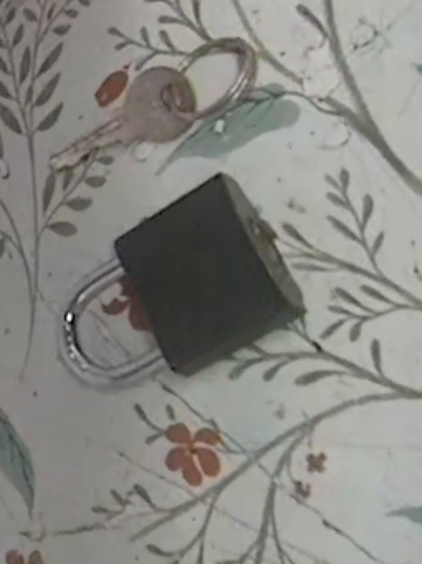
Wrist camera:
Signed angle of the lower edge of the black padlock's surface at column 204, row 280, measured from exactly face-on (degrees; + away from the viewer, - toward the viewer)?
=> -10
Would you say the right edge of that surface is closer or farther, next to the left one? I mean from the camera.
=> Closer
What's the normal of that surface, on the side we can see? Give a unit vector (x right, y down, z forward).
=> (-0.46, -0.15, -0.87)
